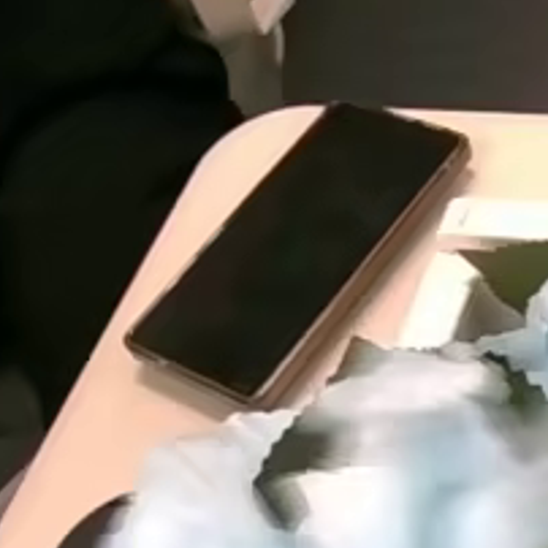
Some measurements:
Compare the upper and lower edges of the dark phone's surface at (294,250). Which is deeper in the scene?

upper

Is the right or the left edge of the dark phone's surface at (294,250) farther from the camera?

left

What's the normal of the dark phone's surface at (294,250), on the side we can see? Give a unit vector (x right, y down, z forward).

x=-0.35, y=-0.64, z=-0.68

